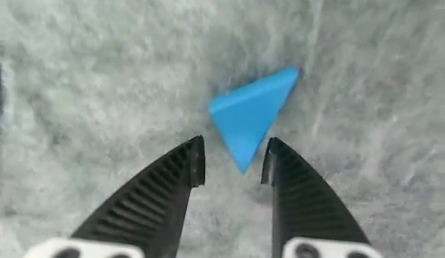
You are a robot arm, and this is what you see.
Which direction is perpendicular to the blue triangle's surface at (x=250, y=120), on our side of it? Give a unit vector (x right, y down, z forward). x=-0.03, y=0.51, z=-0.86
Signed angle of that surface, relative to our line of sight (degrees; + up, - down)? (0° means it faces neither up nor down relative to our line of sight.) -29
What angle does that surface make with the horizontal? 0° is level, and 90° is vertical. 1°
